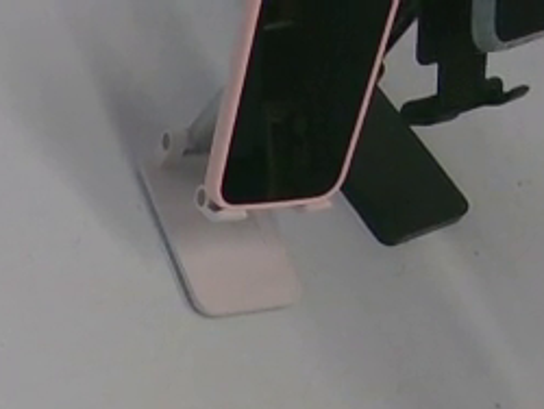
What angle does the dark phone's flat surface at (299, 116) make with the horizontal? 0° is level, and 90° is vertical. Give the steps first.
Normal (right, down, forward): (0.54, 0.37, -0.76)
Up: (0.43, -0.63, -0.64)
Result: 61 degrees

